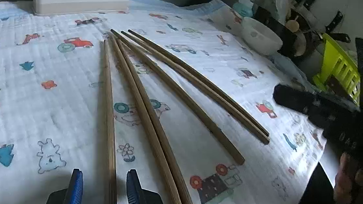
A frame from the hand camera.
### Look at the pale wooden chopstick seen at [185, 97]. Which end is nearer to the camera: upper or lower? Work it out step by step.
Ends: upper [119, 36]; lower [242, 164]
Axis, lower to upper (right, down, forward): (-0.64, -0.67, 0.37)
Result: Lower

